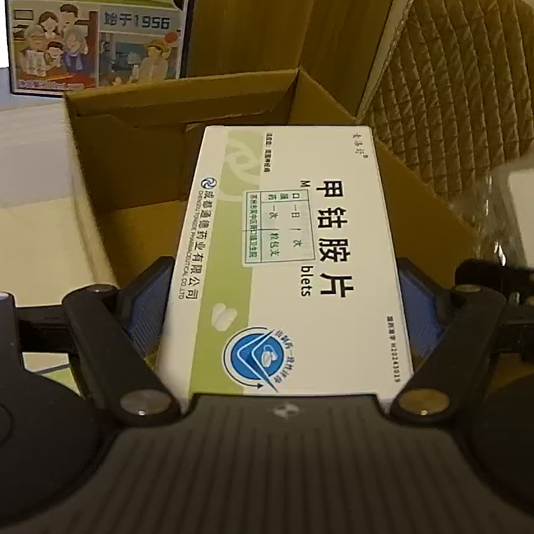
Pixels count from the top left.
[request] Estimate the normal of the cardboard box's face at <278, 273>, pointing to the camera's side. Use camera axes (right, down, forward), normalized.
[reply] [-0.04, -0.57, -0.82]
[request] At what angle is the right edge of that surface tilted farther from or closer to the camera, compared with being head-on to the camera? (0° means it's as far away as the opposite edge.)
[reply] 1 degree closer
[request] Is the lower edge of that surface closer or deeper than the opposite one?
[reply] Closer
